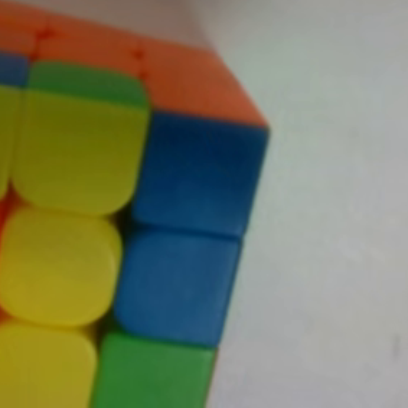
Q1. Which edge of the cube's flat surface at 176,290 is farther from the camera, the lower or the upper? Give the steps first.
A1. Normal (right, down, forward): x=0.10, y=0.32, z=-0.94
Result: lower

